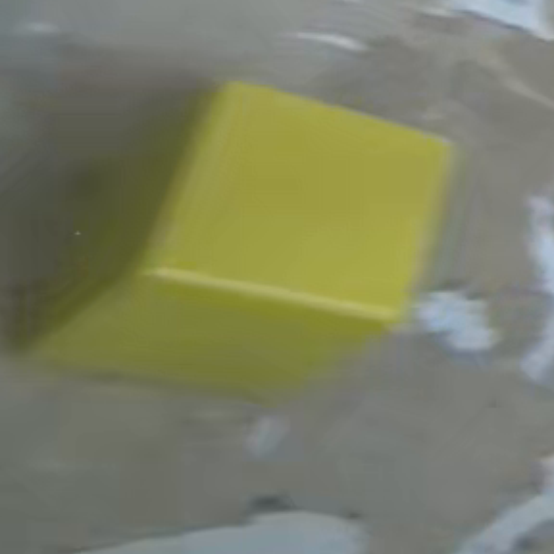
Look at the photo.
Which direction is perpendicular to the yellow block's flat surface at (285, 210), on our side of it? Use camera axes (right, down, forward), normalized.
(0.40, -0.31, -0.86)
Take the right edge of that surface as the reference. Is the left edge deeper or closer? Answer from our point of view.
Closer.
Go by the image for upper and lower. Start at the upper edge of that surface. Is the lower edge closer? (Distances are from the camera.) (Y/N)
Y
